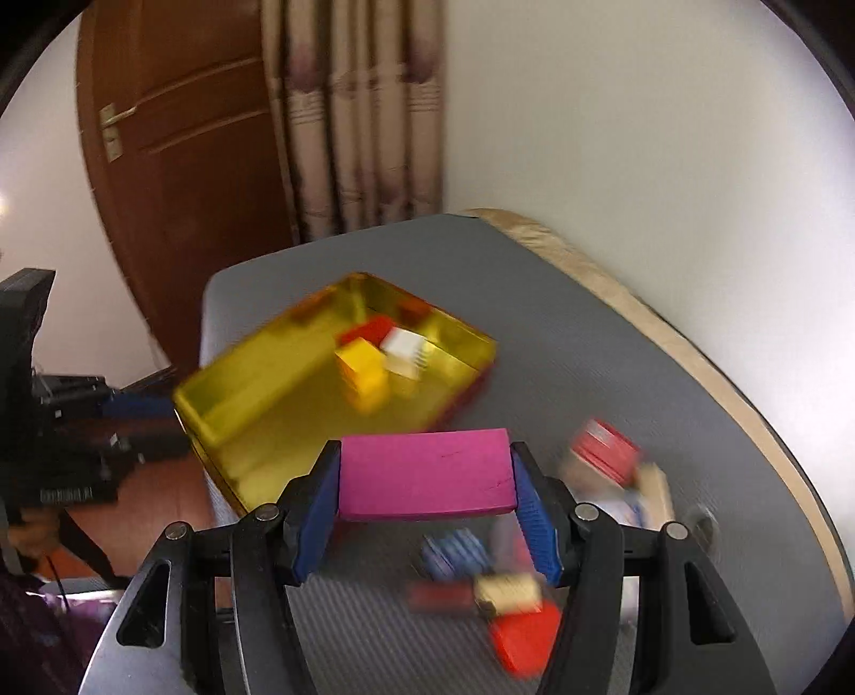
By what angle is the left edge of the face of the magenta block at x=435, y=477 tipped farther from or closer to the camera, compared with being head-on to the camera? Farther from the camera by 2 degrees.
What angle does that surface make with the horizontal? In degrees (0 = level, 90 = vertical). 8 degrees.
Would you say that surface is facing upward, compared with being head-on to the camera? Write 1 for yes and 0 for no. 1
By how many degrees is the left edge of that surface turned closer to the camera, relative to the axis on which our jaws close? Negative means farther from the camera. -4
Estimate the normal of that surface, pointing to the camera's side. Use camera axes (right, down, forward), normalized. [-0.06, -0.62, -0.78]
